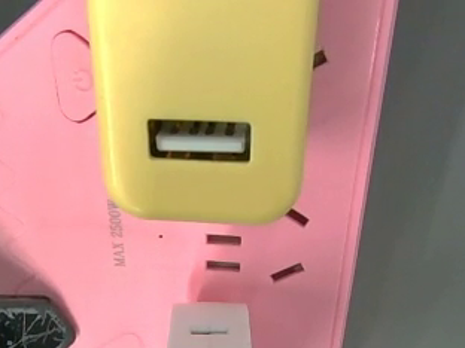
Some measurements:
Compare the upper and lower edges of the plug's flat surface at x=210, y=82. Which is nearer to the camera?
The upper edge
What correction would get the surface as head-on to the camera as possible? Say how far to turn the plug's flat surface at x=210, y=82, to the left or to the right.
Turn it 4 degrees to the right
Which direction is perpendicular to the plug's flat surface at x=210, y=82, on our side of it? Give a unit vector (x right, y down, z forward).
(-0.04, 0.30, -0.95)
